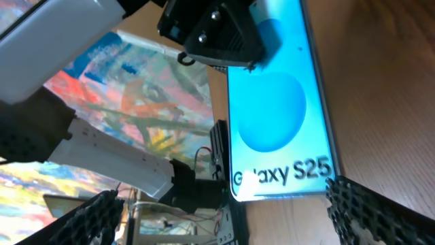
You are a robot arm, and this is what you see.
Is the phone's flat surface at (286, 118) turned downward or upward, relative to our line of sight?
upward
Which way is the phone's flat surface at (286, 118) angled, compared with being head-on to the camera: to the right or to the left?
to the left
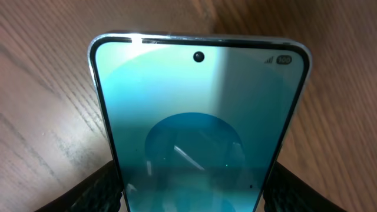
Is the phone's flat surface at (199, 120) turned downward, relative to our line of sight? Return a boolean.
true
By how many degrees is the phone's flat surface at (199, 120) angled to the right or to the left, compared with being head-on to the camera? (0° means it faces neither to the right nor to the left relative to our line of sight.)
0 degrees
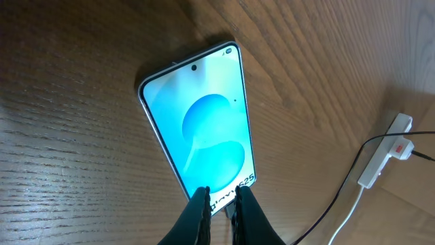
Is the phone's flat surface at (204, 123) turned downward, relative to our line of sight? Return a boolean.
true
